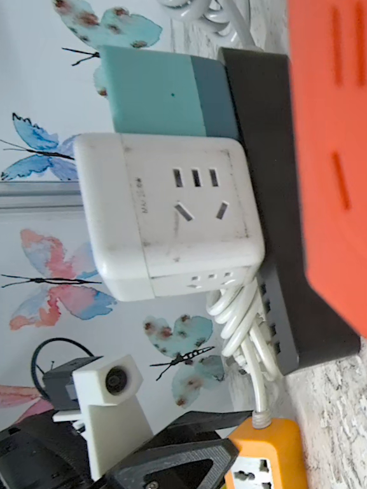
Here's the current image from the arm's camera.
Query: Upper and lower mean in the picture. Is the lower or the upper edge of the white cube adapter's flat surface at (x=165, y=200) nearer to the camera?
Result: The lower edge
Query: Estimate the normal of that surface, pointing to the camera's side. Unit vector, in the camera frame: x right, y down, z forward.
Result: [0.00, -0.29, -0.96]
